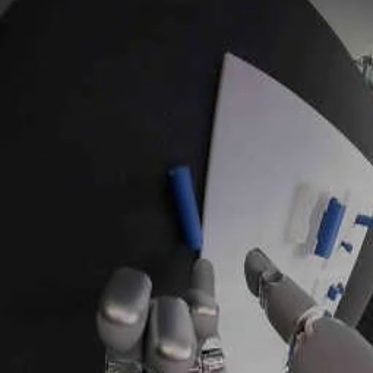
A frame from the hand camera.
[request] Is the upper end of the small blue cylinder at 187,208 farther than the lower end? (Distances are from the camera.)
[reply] No.
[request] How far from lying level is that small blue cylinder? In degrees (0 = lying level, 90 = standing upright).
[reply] 1 degree.
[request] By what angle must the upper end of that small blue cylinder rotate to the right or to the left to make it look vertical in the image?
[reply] Turn it 12 degrees right.
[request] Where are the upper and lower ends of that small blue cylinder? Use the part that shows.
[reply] 178,166 and 196,250
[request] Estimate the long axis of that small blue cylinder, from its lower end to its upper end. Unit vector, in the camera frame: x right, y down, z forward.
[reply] x=-0.24, y=-0.94, z=-0.23
